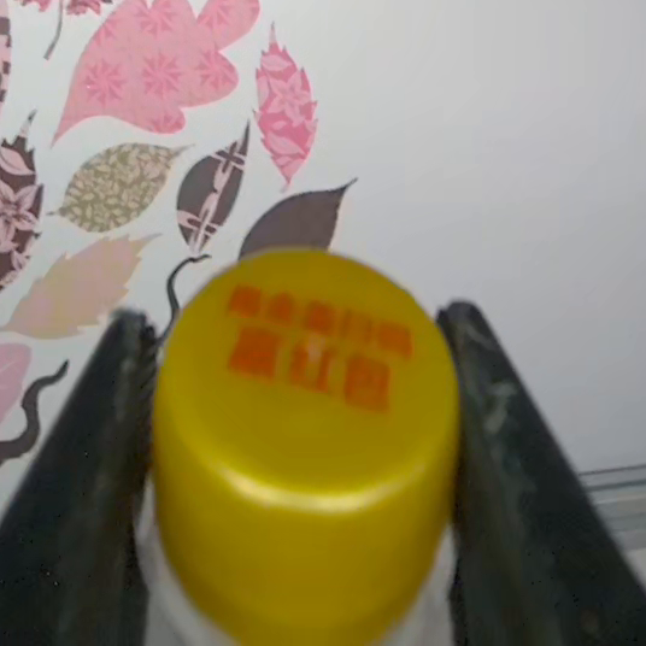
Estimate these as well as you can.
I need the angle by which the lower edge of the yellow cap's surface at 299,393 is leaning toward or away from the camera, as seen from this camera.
Toward the camera by 32°
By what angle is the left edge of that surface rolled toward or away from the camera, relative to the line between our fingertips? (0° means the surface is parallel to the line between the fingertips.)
Toward the camera by 2°
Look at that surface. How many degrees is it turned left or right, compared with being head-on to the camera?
Right by 3°
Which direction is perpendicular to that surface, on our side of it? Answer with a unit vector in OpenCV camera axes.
(0.07, -0.58, -0.81)
